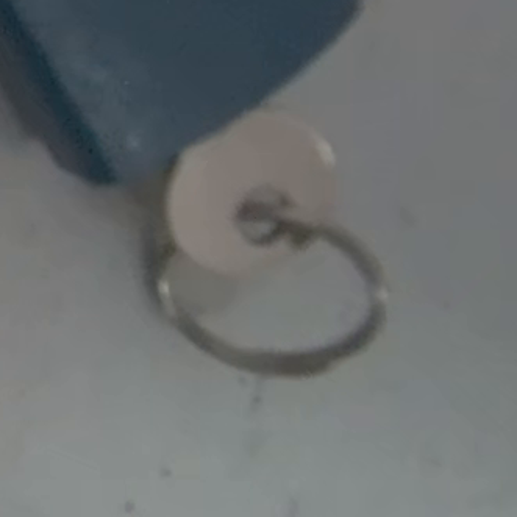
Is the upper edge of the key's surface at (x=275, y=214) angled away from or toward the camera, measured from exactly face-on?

Toward the camera.

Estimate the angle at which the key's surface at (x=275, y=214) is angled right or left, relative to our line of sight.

Right by 47 deg.

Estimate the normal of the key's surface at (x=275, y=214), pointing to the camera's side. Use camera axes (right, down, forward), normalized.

(0.69, 0.33, -0.64)

